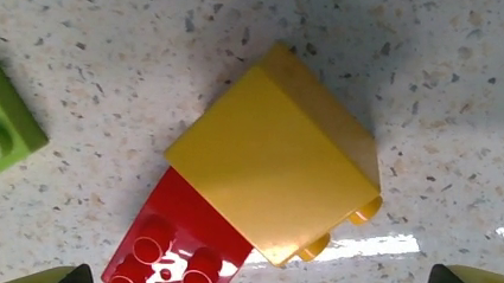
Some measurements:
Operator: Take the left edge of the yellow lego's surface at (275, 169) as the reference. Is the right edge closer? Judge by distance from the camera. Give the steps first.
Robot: Normal (right, down, forward): (-0.21, 0.34, -0.92)
Result: yes
